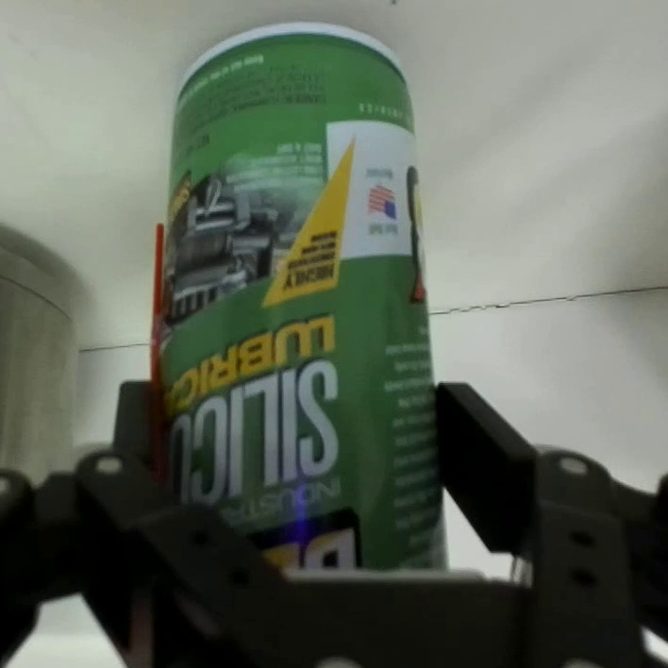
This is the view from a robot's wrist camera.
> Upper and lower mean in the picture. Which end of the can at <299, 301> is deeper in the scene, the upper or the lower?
upper
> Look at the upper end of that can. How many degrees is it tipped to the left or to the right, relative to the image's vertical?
2 degrees left
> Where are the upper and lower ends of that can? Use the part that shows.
<292, 22> and <307, 568>
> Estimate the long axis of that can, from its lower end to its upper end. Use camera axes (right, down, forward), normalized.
x=-0.04, y=-0.94, z=0.34
